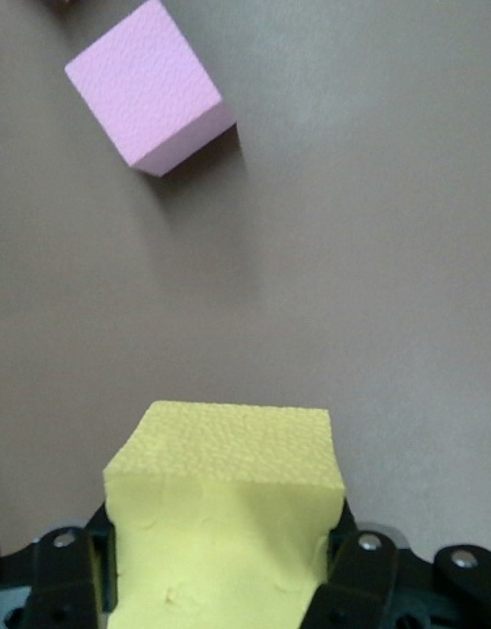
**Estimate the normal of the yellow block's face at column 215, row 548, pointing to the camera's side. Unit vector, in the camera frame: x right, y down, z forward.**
x=-0.06, y=0.13, z=-0.99

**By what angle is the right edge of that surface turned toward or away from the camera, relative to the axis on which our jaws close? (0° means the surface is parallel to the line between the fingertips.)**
Toward the camera by 1°

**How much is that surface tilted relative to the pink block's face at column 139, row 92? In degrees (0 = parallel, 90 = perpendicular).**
4°

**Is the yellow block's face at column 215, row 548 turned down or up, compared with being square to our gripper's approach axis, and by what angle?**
Down by 3°

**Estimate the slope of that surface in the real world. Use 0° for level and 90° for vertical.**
5°

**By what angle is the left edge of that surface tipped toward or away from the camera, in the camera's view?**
Away from the camera by 7°

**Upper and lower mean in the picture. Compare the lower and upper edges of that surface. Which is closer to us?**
The upper edge

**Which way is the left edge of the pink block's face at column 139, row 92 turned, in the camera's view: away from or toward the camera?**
Away from the camera

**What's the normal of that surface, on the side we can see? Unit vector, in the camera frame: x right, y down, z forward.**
x=-0.11, y=0.18, z=-0.98

